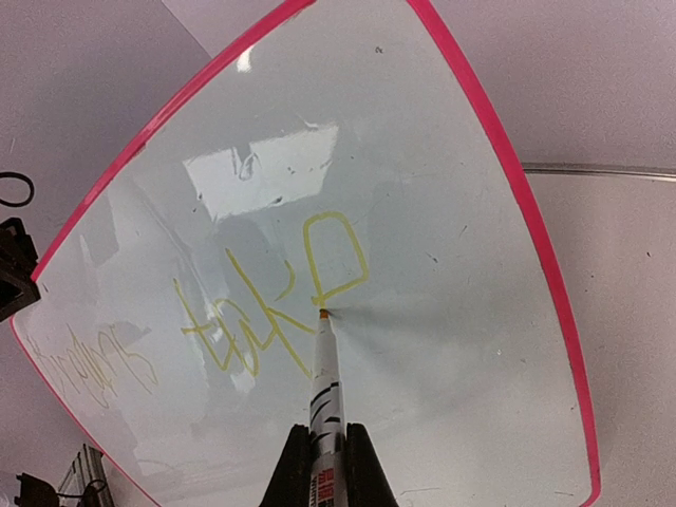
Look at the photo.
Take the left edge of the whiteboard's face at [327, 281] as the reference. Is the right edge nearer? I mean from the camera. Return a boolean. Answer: true
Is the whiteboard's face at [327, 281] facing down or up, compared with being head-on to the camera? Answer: down
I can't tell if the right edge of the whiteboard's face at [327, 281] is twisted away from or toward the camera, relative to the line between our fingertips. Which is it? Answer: toward the camera
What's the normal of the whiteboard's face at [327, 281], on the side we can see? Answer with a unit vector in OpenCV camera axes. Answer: (-0.27, 0.37, -0.89)
